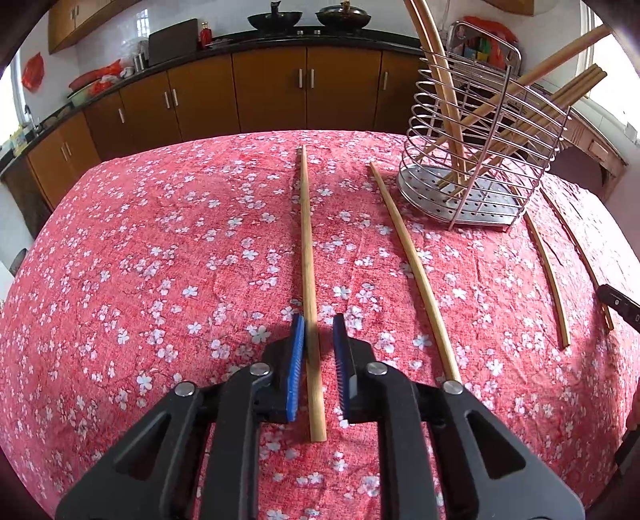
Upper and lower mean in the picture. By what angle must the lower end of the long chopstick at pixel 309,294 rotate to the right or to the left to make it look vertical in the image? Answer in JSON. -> {"turn": "left", "degrees": 3}
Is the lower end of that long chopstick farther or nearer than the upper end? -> nearer
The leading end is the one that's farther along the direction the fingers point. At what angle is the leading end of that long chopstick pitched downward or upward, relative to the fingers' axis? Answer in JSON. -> {"direction": "up", "degrees": 37}
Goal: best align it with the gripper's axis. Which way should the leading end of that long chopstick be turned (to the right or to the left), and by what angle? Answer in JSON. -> {"turn": "right", "degrees": 5}
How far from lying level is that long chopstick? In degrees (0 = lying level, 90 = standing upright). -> 1°
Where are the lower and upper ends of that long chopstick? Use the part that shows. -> 318,442 and 303,144
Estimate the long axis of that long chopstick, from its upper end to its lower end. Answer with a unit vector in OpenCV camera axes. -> (0.07, 0.79, -0.61)
